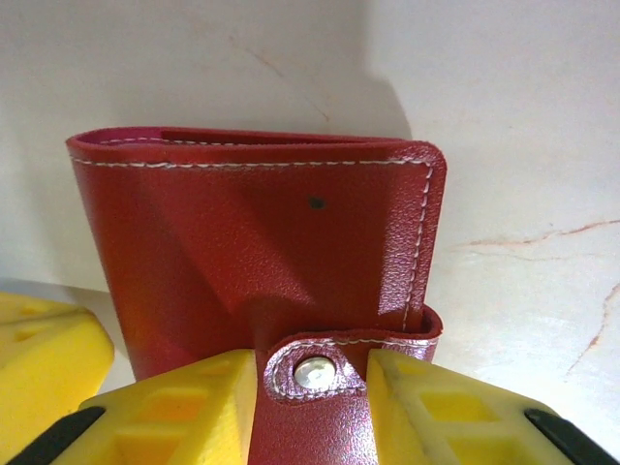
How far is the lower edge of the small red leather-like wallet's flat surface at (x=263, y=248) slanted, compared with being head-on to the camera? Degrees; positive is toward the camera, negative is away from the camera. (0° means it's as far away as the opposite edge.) -28
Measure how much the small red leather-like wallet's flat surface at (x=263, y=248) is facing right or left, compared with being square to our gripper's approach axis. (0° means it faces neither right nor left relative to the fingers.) 1 deg right.
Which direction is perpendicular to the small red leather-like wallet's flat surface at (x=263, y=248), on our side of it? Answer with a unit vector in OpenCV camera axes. (0.02, 0.44, -0.90)
